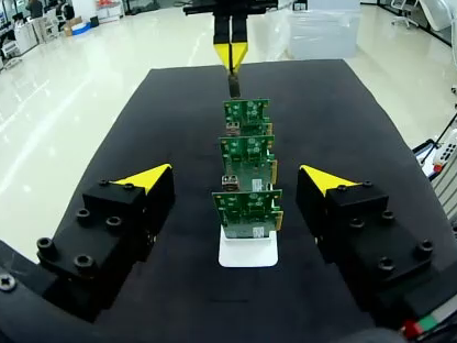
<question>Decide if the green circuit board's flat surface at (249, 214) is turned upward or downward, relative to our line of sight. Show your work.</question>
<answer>Normal (right, down, forward): x=-0.03, y=0.77, z=-0.63
Result: down</answer>
